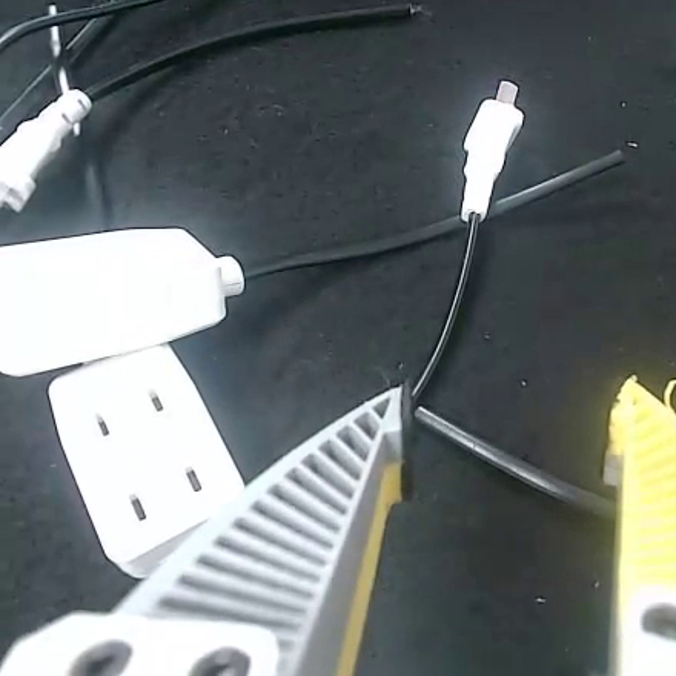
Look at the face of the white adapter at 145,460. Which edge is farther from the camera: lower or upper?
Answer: The upper edge.
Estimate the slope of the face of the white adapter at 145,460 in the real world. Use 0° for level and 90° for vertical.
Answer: 2°.
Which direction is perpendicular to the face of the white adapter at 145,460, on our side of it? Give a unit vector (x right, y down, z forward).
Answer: [-0.03, -0.46, -0.89]
